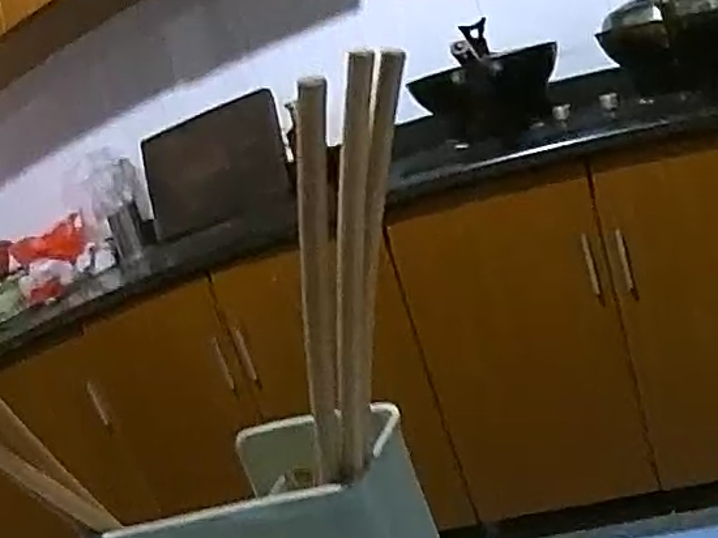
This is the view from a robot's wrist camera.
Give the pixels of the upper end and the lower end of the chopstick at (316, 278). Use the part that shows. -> (315, 77) and (332, 480)
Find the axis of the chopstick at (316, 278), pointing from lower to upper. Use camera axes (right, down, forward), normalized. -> (-0.03, -0.92, -0.39)
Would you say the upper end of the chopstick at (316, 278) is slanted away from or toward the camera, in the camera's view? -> toward
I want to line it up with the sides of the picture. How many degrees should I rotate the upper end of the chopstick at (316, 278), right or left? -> turn it right by 2 degrees
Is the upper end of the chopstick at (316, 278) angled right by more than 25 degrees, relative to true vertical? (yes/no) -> no
